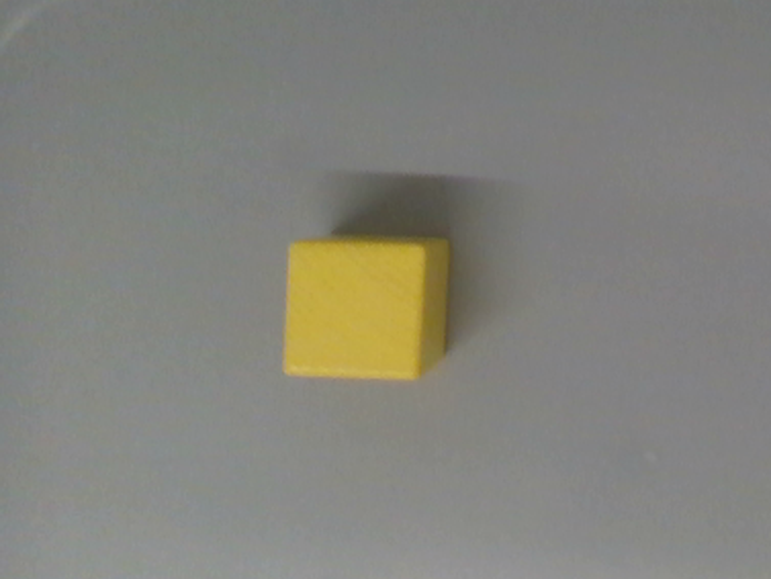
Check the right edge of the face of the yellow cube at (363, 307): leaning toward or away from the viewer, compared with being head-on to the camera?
toward the viewer
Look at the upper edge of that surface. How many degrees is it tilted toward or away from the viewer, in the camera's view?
5° toward the viewer
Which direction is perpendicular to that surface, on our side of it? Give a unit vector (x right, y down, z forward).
(-0.18, 0.07, -0.98)
